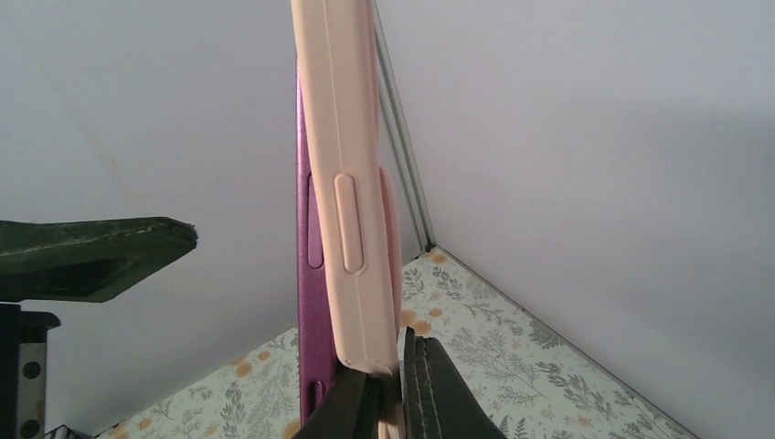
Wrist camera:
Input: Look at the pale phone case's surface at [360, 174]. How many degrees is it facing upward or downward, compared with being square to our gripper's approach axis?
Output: 15° up.
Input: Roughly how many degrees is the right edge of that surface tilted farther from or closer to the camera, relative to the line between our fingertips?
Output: 5° farther.
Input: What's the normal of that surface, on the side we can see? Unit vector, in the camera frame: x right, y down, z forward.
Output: [0.05, 0.18, -0.98]
